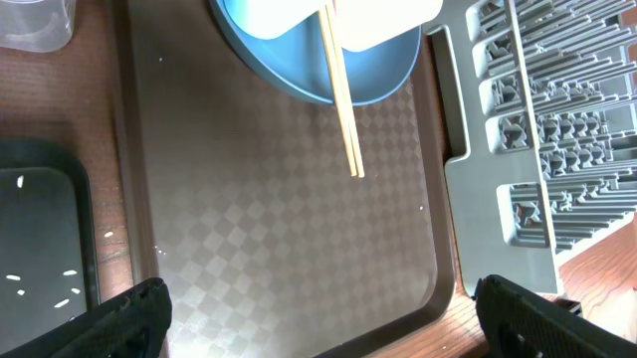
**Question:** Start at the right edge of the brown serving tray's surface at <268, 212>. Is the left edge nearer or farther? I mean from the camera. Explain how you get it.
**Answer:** Normal (right, down, forward): [0.52, -0.09, -0.85]
Result: Nearer.

